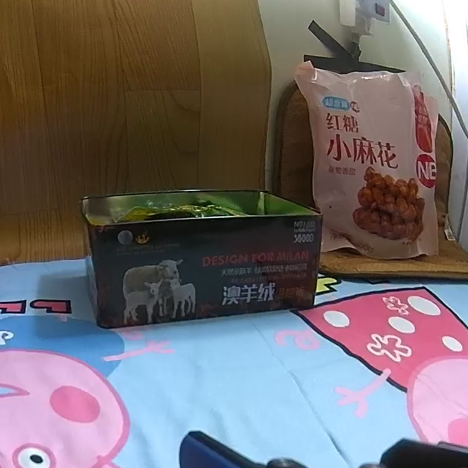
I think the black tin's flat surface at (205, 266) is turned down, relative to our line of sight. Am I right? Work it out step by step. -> Normal (right, down, forward): [0.41, 0.26, -0.88]
Result: Yep
